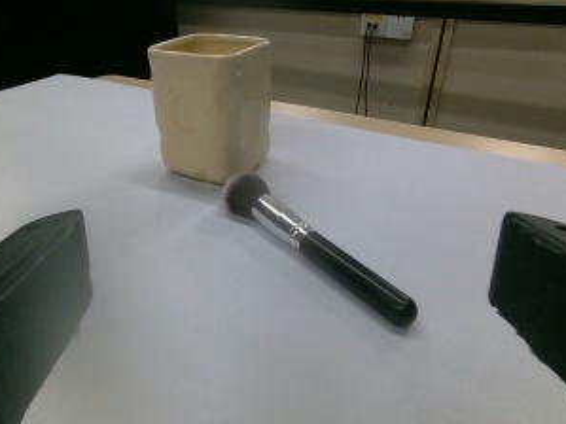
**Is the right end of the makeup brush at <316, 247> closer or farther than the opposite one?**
closer

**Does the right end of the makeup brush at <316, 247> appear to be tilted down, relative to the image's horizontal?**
yes

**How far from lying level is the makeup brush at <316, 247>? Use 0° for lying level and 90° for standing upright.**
2°

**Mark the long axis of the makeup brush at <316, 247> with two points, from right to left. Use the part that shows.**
<414, 320> and <227, 181>

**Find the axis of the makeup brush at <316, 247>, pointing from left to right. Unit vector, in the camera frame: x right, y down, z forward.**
x=0.63, y=0.45, z=-0.63

